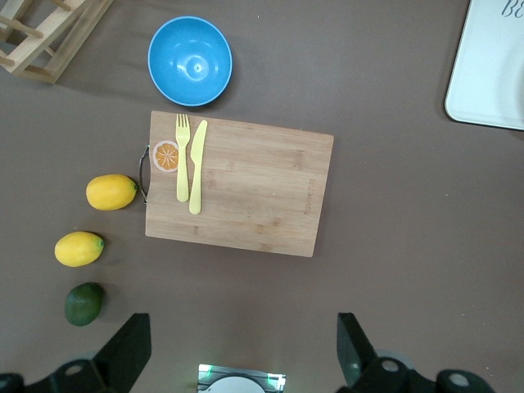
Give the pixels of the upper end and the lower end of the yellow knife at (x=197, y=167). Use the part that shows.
(x=199, y=120) and (x=195, y=214)
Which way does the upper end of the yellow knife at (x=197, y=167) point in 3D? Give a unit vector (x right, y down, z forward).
(0.09, -0.97, -0.22)
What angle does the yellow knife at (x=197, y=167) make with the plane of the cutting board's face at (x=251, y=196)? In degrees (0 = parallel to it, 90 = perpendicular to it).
0°
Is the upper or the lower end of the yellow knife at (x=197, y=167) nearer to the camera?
the upper end
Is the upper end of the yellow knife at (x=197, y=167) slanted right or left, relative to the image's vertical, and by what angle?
right by 2°
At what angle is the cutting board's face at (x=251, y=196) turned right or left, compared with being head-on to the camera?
left by 2°
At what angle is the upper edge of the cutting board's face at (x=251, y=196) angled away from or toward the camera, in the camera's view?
toward the camera by 13°
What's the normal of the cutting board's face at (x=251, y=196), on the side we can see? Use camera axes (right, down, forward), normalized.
(-0.01, 0.22, -0.98)
